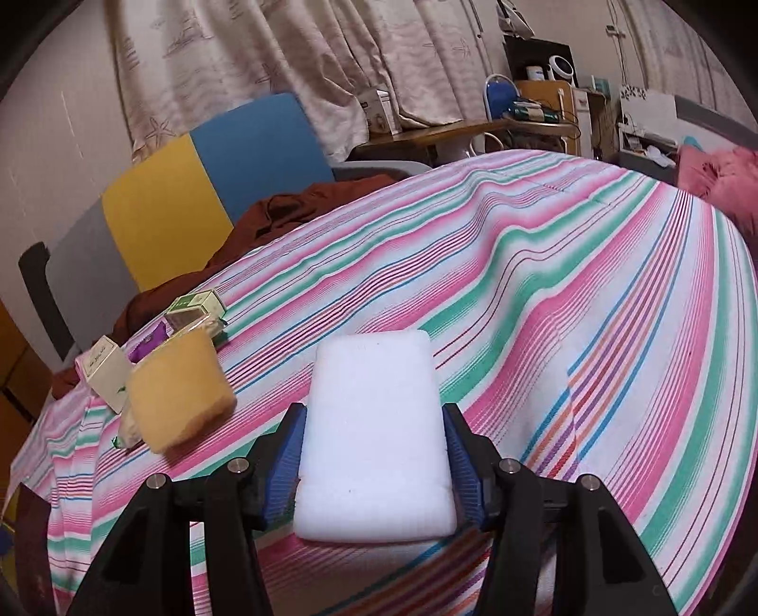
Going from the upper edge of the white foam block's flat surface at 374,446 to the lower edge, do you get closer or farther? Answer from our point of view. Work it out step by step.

Normal (right, down, forward): x=-0.09, y=-0.77, z=-0.63
Result: Closer

